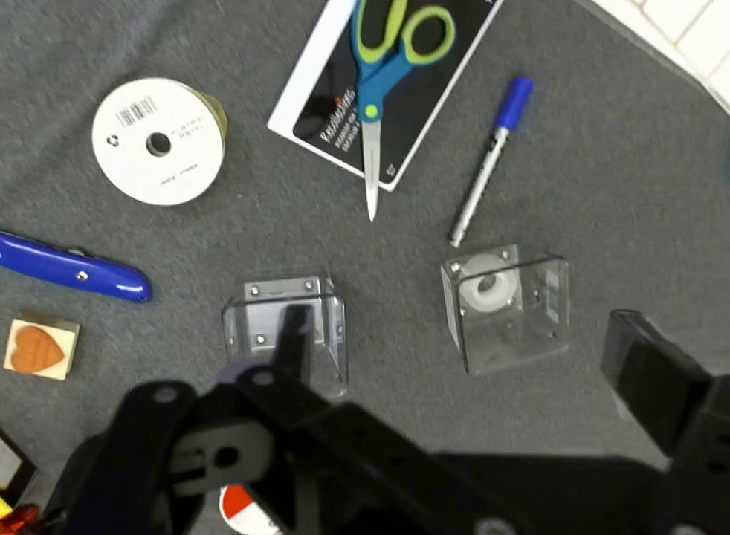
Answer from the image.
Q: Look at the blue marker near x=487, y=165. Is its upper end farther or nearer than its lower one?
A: nearer
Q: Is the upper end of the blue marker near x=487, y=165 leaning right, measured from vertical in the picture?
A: yes
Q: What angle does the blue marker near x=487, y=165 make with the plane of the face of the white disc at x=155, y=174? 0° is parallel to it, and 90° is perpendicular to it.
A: 2°
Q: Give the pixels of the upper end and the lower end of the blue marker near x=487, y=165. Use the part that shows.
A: x=525, y=78 and x=453, y=246
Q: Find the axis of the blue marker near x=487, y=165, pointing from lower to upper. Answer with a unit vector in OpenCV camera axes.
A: x=0.31, y=-0.87, z=-0.39
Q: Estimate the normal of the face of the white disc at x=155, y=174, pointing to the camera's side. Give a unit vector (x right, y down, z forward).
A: x=0.13, y=0.41, z=-0.90
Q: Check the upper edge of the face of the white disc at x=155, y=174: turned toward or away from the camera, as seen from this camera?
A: toward
